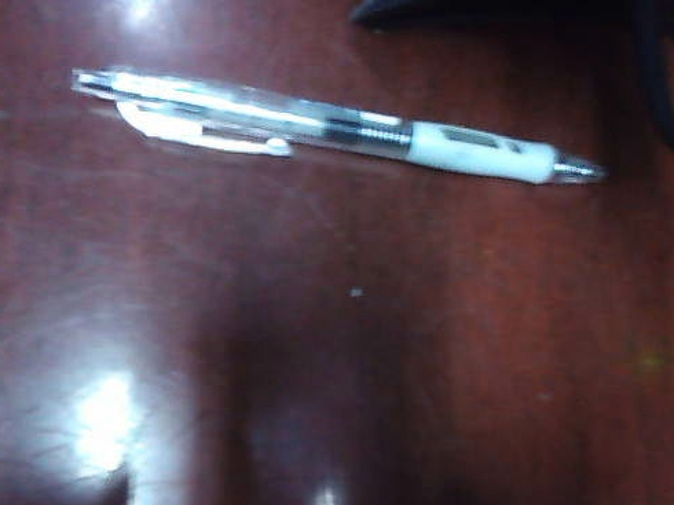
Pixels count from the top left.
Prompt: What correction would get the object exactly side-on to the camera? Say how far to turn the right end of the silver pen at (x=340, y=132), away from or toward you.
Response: turn it toward me by 6°

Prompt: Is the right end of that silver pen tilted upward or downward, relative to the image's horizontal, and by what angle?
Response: down by 8°

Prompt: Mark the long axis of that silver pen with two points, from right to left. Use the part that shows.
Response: (x=606, y=168) and (x=72, y=94)

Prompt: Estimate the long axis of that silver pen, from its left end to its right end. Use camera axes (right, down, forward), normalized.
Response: (0.99, 0.12, 0.10)

